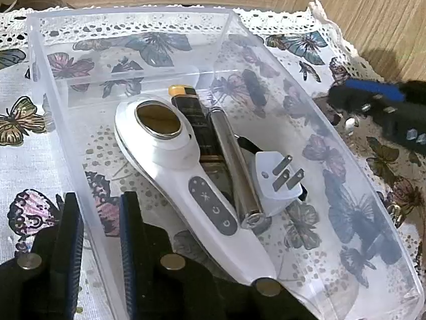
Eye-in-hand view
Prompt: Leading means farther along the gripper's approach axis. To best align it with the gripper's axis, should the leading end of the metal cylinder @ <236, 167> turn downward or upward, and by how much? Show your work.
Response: Ends: upper <214, 108>; lower <255, 226>
Axis, lower to upper (right, down, forward): [-0.24, -0.77, 0.59]
Fingers: [-0.34, -0.37, 0.86]
Result: Turn it down by 29°.

